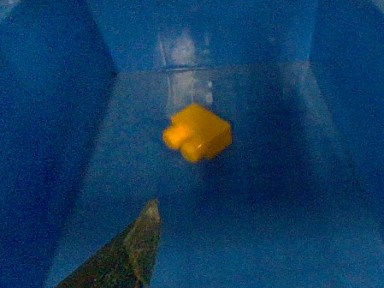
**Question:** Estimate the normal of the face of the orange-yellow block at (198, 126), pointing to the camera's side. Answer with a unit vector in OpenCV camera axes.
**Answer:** (-0.18, -0.63, -0.75)

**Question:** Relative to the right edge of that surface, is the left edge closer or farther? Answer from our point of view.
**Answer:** Farther.

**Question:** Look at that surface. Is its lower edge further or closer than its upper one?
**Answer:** Closer.

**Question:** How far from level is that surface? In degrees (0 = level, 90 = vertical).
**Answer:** 6 degrees.

